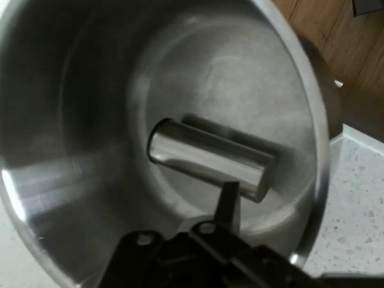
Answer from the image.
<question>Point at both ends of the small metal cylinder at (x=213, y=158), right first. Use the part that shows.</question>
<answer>(x=273, y=179) and (x=149, y=137)</answer>
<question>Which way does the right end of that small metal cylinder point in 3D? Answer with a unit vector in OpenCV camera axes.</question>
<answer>x=0.85, y=0.28, z=-0.43</answer>
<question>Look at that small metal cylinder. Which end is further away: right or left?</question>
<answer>the left end</answer>
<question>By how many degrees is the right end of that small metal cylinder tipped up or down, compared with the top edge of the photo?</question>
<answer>down by 19 deg</answer>
